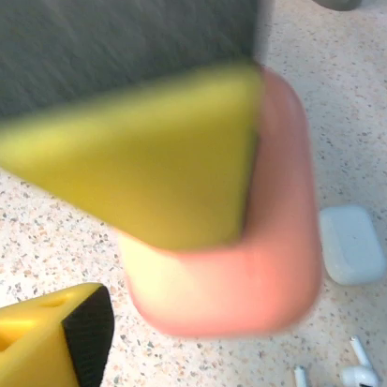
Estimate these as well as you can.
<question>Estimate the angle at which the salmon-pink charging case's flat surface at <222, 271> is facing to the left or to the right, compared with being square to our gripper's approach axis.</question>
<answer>4 deg to the left</answer>
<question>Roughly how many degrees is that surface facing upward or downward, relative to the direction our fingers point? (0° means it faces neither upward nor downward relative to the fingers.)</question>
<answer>17 deg upward</answer>
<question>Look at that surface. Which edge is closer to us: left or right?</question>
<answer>the right edge</answer>
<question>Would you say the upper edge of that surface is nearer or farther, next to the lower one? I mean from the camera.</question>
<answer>nearer</answer>
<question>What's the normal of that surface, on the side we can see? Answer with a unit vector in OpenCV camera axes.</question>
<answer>(-0.22, 0.24, -0.95)</answer>
